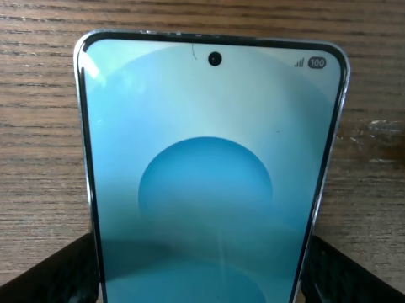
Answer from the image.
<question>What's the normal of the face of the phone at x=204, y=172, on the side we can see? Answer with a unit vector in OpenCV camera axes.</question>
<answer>[0.04, 0.32, -0.95]</answer>
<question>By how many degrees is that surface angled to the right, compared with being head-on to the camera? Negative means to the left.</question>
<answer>3</answer>
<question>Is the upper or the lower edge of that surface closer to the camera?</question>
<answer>upper</answer>
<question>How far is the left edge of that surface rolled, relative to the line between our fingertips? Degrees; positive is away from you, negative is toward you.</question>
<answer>-3</answer>
